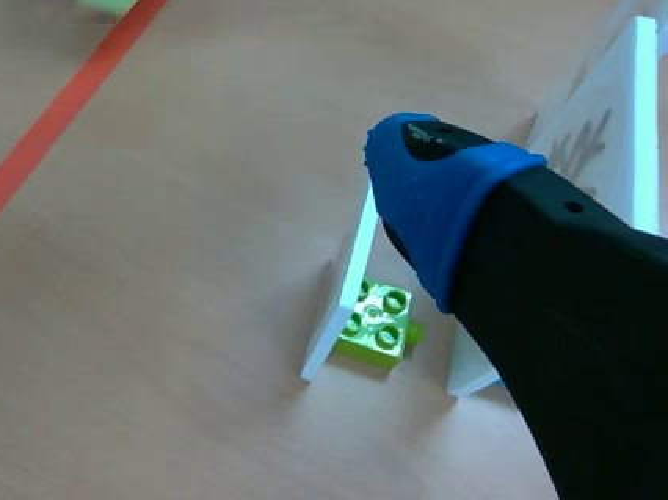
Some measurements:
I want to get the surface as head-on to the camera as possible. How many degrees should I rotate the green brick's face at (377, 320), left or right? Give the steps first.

Normal (right, down, forward): (0.10, -0.35, -0.93)
Result: turn it 10° left

